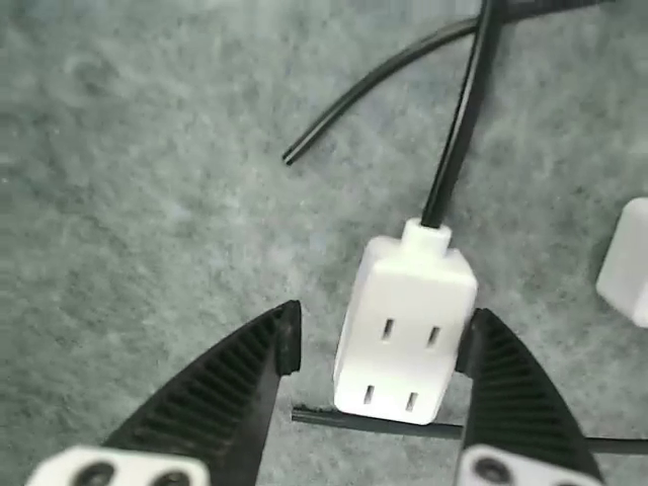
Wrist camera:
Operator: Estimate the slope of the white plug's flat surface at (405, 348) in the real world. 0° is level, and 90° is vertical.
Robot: 2 degrees.
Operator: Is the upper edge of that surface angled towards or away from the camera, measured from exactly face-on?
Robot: Towards.
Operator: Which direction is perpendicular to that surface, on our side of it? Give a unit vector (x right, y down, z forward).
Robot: [-0.04, 0.38, -0.92]
